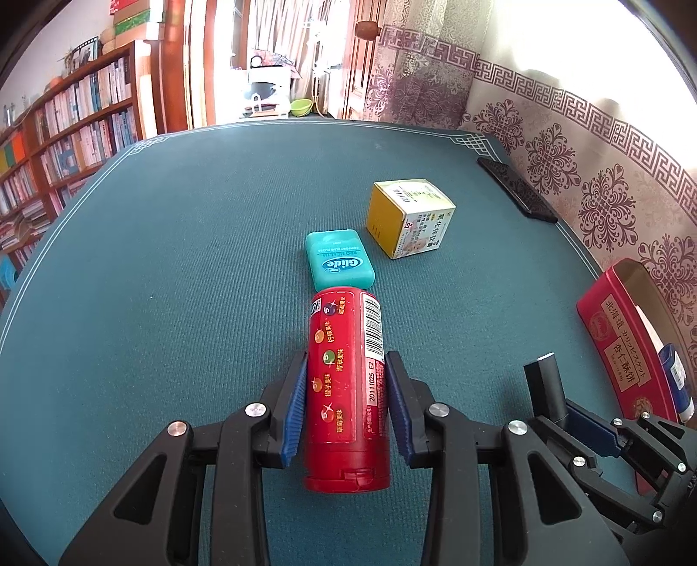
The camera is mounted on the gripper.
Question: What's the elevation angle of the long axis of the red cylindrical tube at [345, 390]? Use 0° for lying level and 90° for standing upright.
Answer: 5 degrees.

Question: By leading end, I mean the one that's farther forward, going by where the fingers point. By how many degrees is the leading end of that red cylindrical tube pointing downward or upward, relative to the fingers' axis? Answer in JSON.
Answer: {"direction": "up", "degrees": 41}

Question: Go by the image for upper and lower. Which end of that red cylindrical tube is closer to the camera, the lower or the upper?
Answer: Lower.

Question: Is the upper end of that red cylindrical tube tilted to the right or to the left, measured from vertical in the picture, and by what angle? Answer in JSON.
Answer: {"direction": "left", "degrees": 1}

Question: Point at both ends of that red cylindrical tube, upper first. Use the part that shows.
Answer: [344, 287] and [347, 492]

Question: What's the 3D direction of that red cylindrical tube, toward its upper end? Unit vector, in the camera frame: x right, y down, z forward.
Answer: x=-0.02, y=-0.81, z=0.58

